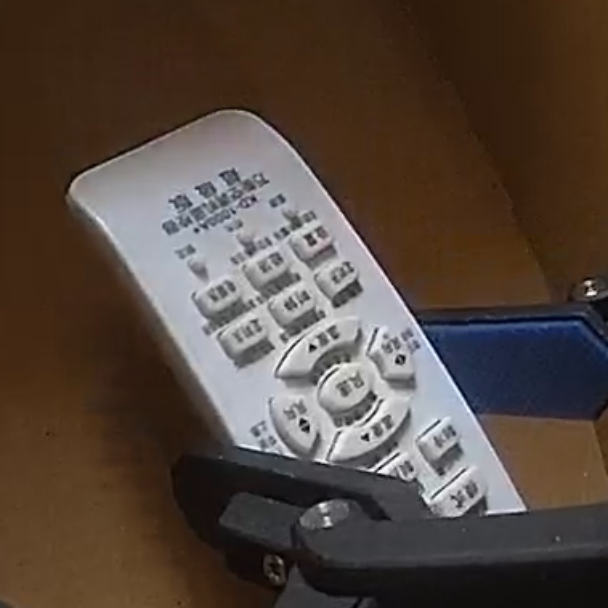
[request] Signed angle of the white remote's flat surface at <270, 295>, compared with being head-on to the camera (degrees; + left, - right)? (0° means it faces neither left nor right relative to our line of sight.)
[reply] -22
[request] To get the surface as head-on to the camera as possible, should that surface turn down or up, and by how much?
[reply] Turn it down by 27°
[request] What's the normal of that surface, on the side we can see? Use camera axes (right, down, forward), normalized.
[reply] [0.37, -0.43, -0.83]
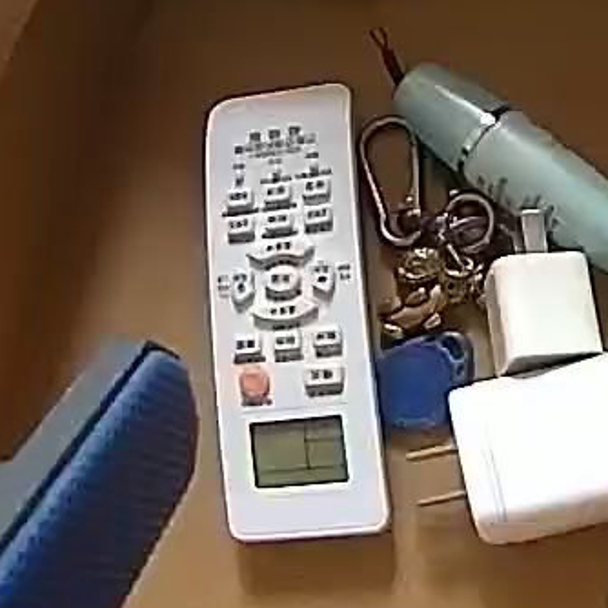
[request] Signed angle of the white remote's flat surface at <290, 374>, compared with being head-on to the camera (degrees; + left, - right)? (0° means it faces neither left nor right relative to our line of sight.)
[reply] 20
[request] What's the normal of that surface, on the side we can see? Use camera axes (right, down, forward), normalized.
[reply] [-0.32, -0.20, -0.93]
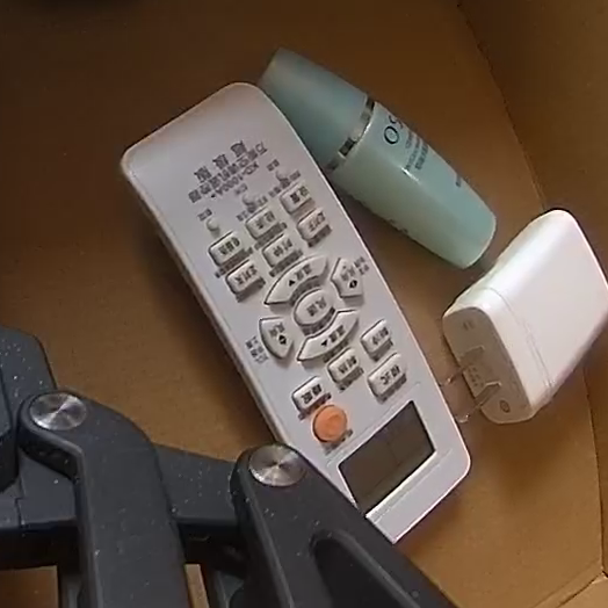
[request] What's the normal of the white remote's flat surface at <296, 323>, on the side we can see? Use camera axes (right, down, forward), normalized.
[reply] [0.44, -0.08, -0.90]
